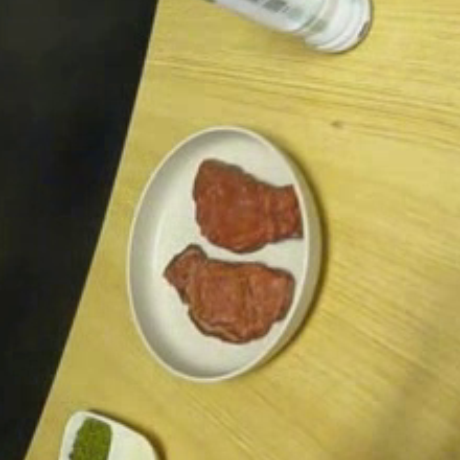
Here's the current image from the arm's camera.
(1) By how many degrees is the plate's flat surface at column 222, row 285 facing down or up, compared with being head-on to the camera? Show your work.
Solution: Normal (right, down, forward): (-0.75, -0.09, -0.65)
Result: Up by 4 deg.
